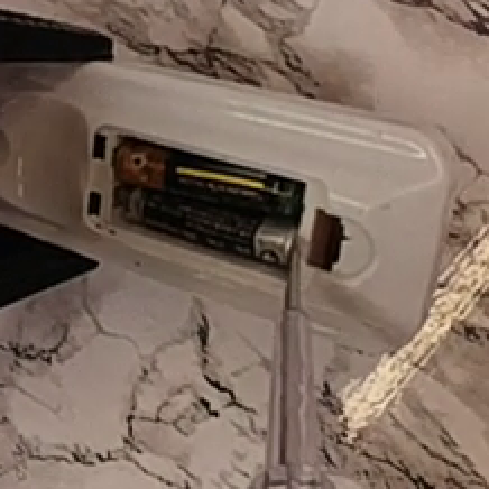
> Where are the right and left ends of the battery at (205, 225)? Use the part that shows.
(292, 248) and (118, 201)
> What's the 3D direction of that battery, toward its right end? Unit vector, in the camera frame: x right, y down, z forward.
x=0.90, y=0.25, z=-0.37
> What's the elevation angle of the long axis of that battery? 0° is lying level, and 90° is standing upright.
13 deg.
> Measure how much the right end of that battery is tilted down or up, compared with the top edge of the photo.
15 deg down.
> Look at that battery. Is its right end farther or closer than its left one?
Closer.
